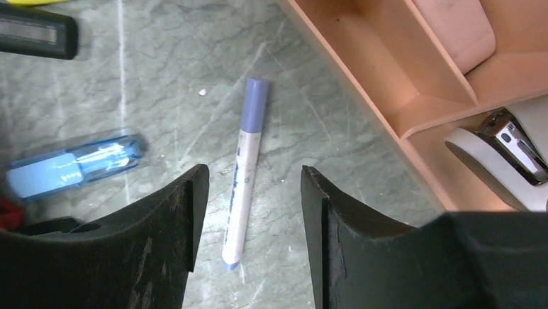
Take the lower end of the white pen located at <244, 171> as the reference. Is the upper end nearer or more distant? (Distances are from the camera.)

nearer

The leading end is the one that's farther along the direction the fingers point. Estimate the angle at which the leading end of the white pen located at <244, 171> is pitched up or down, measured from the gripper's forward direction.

54 deg up

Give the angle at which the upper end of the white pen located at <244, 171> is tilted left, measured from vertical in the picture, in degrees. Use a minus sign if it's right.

-9

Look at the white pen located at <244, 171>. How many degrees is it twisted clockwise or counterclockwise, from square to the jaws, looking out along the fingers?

11 deg clockwise

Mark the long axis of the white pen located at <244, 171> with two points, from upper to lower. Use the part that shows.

<258, 78> and <230, 269>

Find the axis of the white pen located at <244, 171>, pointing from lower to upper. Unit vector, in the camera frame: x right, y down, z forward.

(0.16, -0.94, -0.29)

